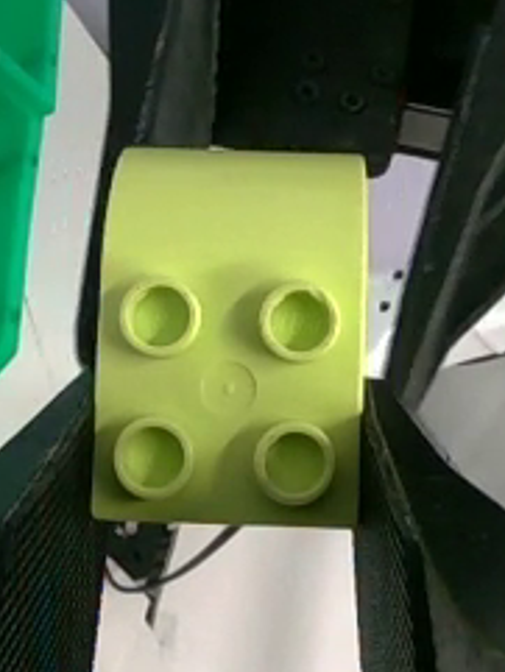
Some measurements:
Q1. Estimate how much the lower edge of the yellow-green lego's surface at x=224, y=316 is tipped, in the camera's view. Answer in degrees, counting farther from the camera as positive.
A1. -8

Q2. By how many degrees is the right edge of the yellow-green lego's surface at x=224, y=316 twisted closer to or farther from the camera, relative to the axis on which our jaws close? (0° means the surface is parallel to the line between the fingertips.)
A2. 1 deg farther

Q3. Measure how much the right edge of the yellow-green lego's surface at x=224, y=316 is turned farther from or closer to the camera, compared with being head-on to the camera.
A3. 2 deg closer

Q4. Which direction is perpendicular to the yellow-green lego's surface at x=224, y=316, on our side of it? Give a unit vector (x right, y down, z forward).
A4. [-0.01, -0.12, -0.99]

